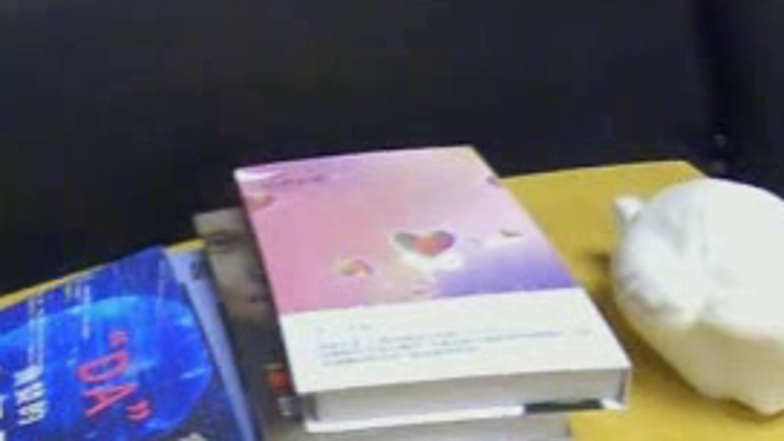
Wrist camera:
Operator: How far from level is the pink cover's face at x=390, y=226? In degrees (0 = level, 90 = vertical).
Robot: 1°
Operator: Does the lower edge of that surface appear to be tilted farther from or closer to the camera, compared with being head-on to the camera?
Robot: Closer
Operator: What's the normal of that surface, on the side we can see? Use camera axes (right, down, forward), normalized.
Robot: [-0.10, -0.85, -0.52]
